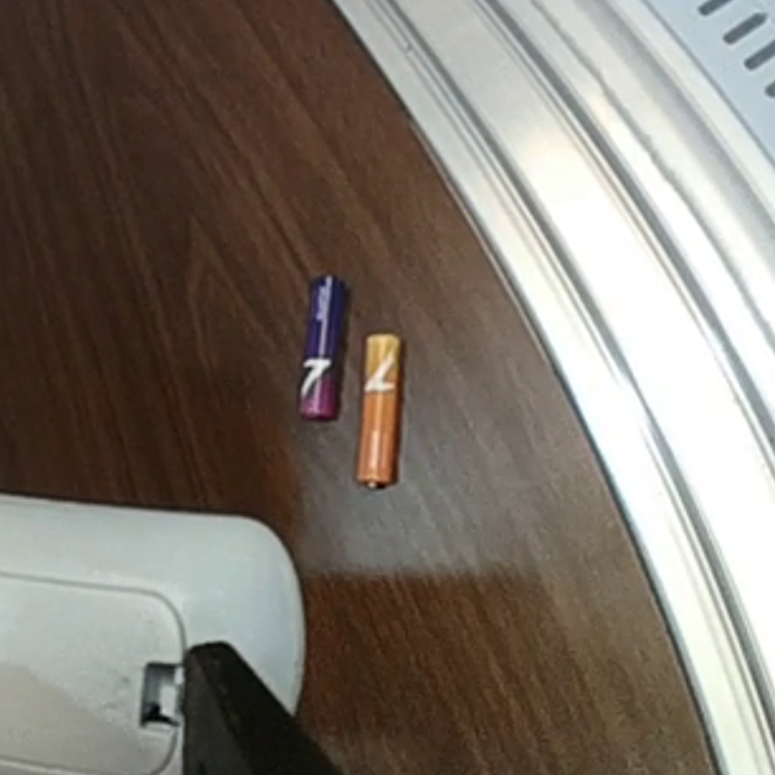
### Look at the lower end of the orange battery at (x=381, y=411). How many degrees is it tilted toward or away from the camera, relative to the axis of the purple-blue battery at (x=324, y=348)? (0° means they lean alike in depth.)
away by 1 degree

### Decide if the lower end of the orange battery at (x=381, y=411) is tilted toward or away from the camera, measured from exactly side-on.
toward

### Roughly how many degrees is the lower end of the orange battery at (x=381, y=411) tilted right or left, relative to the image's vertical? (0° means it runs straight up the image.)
left by 3 degrees

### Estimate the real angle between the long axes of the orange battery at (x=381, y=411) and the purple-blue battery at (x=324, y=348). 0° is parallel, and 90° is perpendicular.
3 degrees

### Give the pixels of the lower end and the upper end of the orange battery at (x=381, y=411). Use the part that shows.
(x=377, y=487) and (x=384, y=335)

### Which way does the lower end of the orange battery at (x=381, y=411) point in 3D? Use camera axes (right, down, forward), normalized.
x=-0.03, y=0.98, z=-0.18

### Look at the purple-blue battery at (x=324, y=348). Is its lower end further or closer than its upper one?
closer

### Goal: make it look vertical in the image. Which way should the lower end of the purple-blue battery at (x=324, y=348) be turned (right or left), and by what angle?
turn it right by 6 degrees

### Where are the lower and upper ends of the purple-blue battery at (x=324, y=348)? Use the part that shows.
(x=316, y=419) and (x=330, y=276)

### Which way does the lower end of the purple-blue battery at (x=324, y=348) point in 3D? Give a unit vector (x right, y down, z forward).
x=-0.08, y=0.98, z=-0.19

